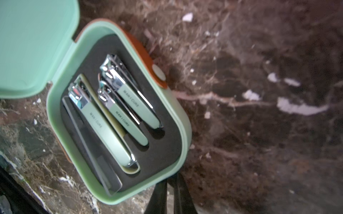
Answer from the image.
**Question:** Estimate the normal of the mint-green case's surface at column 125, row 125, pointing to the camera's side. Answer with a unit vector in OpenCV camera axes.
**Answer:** (-0.24, 0.20, -0.95)

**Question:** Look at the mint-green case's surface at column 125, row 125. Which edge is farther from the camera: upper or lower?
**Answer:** lower

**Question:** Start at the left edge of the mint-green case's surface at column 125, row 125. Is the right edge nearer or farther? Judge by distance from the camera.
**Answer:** nearer

